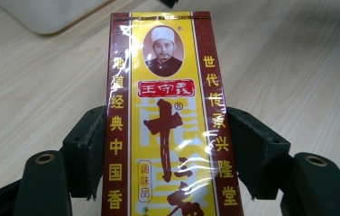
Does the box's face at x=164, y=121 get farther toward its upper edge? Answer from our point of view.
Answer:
yes
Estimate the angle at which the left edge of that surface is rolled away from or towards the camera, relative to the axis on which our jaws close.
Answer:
0°
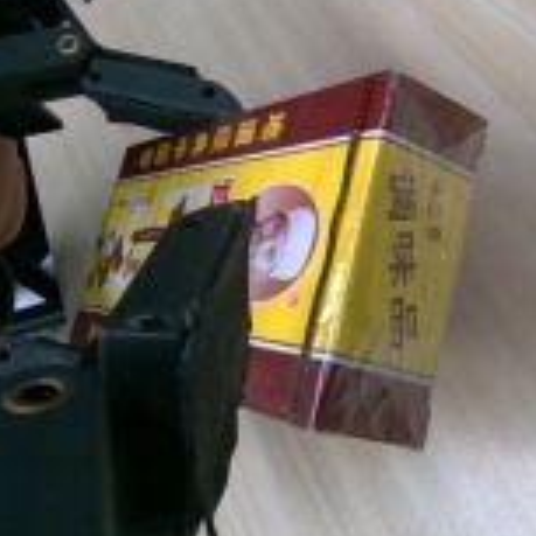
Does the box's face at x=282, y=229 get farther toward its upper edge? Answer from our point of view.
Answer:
yes
